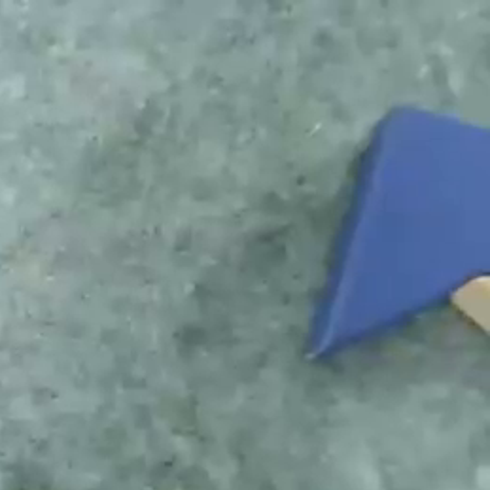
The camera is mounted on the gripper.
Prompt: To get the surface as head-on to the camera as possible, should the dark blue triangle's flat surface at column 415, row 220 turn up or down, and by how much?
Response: Turn it down by 25°.

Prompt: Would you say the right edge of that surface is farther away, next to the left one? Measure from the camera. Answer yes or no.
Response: Yes.

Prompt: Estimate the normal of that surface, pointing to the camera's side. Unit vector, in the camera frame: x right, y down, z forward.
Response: x=0.23, y=-0.38, z=-0.90

